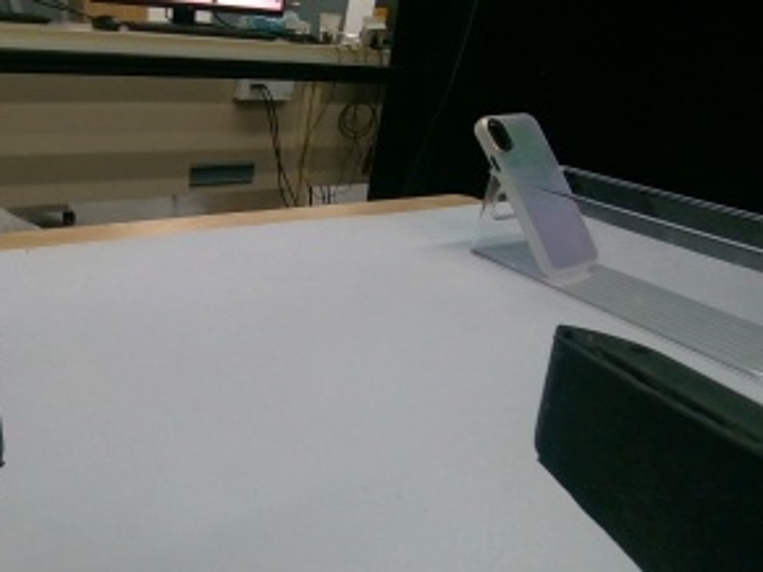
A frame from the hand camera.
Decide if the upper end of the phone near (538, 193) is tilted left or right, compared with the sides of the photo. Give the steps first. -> Ends: upper (500, 109); lower (577, 279)
Result: left
